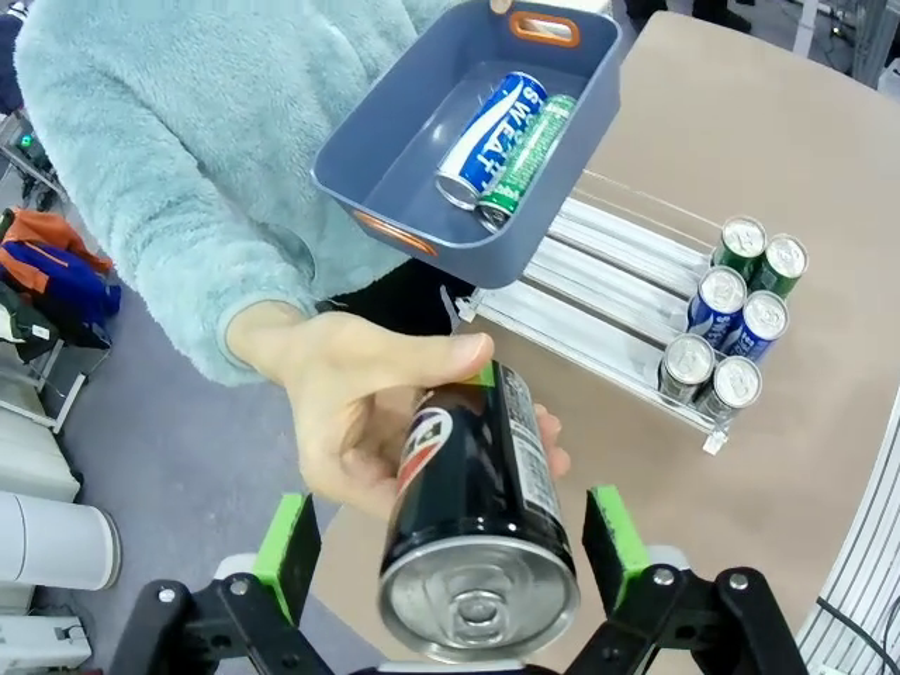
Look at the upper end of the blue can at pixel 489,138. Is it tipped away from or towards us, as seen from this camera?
Away from us
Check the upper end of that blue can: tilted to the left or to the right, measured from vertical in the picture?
To the right
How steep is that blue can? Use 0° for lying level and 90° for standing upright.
0°
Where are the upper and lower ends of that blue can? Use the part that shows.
534,78 and 446,199
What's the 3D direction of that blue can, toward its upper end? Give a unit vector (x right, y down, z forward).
x=0.53, y=-0.84, z=0.15
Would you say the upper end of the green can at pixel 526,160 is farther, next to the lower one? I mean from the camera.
Yes
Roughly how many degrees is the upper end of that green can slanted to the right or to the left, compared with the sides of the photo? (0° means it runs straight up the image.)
32° to the right
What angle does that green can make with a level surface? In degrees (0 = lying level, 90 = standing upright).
0°
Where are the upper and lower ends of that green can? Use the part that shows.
567,94 and 484,227
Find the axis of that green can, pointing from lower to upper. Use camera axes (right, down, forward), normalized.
x=0.50, y=-0.85, z=0.16
